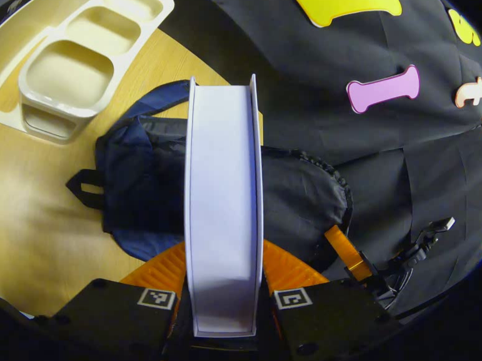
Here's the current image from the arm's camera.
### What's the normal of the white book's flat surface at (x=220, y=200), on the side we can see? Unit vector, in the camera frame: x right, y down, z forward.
[0.10, -0.10, -0.99]

